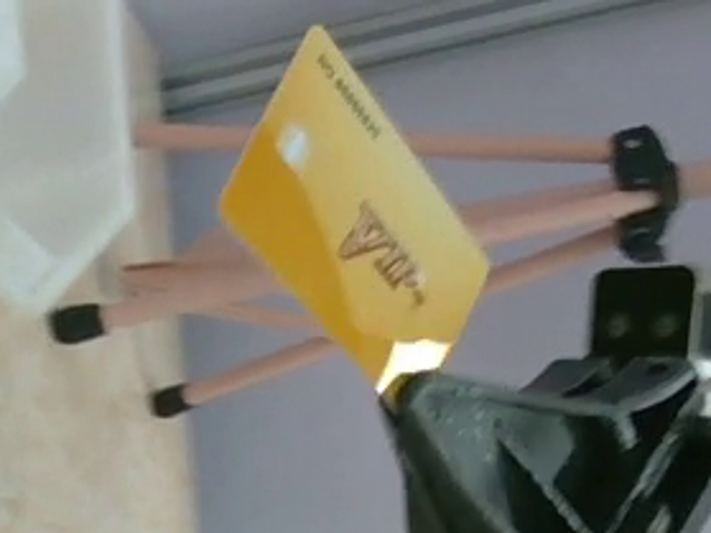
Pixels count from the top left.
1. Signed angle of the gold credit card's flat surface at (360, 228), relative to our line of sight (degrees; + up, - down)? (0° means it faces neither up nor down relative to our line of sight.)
5
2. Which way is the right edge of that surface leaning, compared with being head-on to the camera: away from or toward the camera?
away from the camera
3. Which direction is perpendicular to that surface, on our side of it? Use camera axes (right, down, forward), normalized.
[0.69, -0.03, -0.72]
